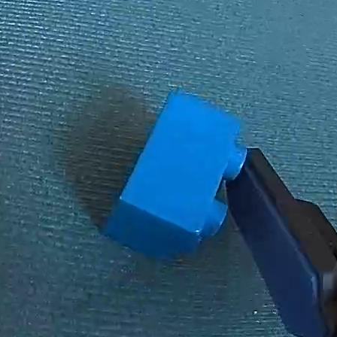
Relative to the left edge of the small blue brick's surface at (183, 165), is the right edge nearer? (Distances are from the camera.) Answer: no
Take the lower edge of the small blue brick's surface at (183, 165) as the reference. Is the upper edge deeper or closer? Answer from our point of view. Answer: deeper
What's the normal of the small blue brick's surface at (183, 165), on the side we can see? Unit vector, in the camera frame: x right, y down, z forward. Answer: [0.21, -0.39, -0.90]
